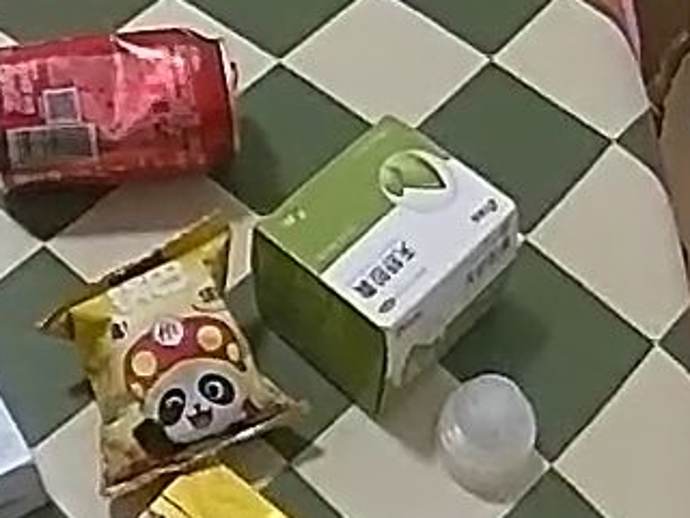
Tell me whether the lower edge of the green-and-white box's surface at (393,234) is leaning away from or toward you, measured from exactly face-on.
toward
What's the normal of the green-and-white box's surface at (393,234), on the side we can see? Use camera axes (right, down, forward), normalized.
[0.05, -0.61, -0.79]
